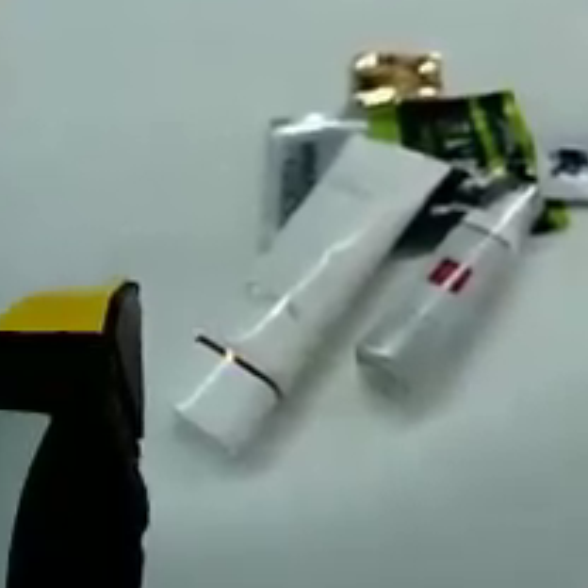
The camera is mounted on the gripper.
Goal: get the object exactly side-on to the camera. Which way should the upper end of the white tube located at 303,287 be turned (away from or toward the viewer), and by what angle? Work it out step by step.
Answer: Ends: upper 409,139; lower 197,430
Axis, lower to upper (right, down, forward): x=0.53, y=-0.73, z=0.44
Result: turn it 30° toward the viewer
